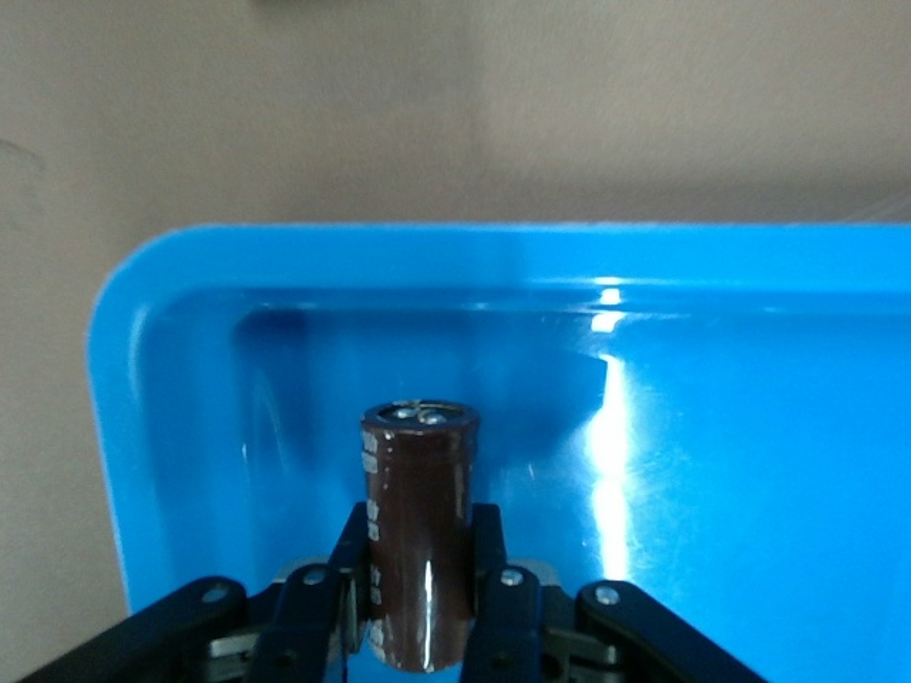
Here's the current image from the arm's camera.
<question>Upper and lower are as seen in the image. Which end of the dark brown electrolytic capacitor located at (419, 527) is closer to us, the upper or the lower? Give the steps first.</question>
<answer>Ends: lower (417, 672); upper (420, 400)
Axis, upper to lower (right, down, forward): x=-0.02, y=0.99, z=0.10
Result: The upper end.</answer>
